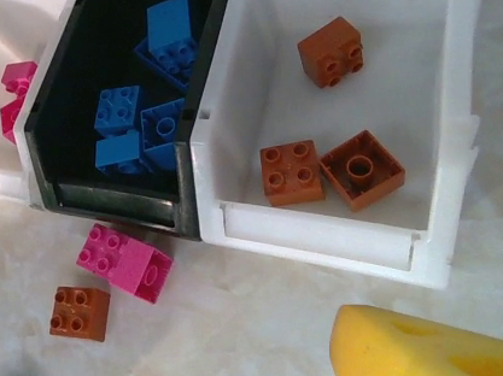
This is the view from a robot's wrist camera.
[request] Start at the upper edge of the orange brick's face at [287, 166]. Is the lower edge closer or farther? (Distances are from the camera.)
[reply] Closer
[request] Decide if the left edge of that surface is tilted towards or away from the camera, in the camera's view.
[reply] Away
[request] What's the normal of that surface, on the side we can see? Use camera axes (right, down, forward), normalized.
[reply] x=-0.25, y=-0.34, z=-0.91
